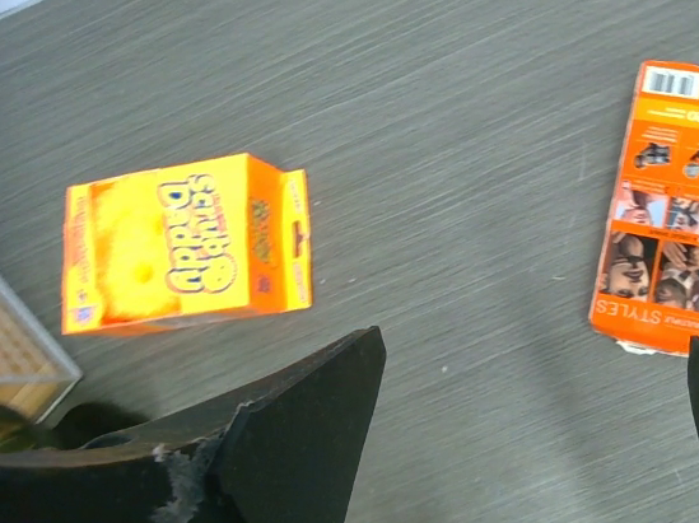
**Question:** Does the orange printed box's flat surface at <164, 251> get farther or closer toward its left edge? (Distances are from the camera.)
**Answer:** Farther.

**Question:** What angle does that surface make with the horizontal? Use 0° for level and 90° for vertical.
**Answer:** 1°.

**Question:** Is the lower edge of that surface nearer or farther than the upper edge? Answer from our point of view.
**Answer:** Nearer.

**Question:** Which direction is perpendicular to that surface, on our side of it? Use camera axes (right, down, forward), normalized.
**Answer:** [-0.44, -0.19, -0.88]

